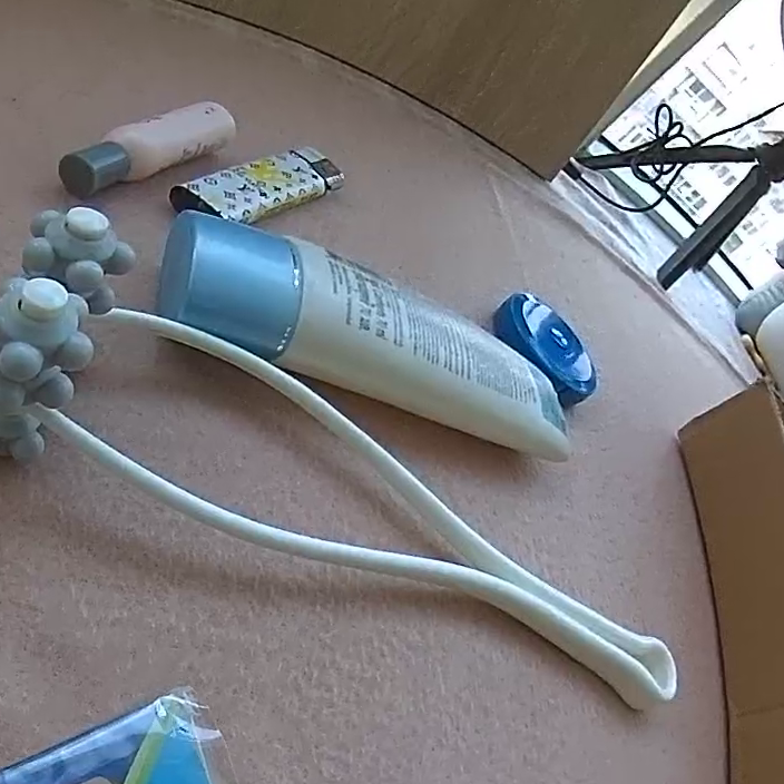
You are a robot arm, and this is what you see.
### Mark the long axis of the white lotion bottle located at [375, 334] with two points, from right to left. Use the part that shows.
[576, 439] and [161, 258]

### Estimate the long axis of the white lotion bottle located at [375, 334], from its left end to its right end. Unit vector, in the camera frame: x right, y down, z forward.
(0.78, 0.30, 0.55)

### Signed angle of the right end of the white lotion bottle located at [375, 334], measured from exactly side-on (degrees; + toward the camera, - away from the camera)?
-34

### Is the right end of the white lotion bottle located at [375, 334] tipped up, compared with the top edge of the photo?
no

